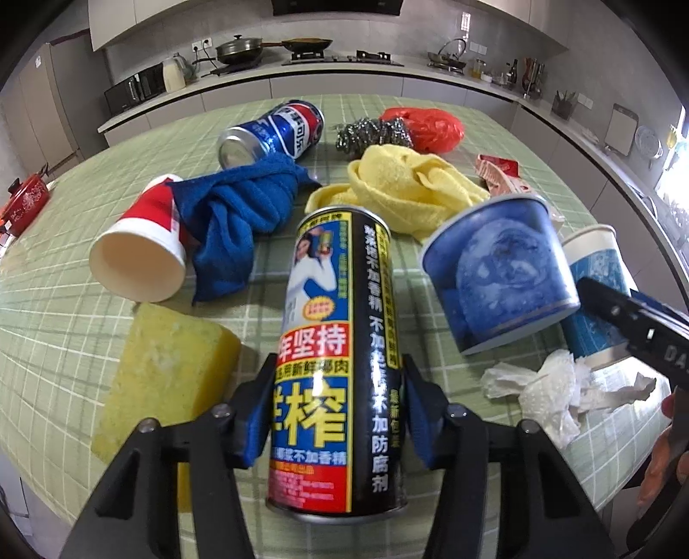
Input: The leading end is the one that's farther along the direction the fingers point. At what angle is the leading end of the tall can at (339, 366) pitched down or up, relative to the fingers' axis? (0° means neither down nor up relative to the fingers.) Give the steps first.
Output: Ends: upper (339, 206); lower (338, 523)
Axis, lower to upper (right, down, forward): x=-0.01, y=-0.85, z=0.53
Fingers: x=-0.04, y=-0.21, z=0.98
Result: 46 degrees up.
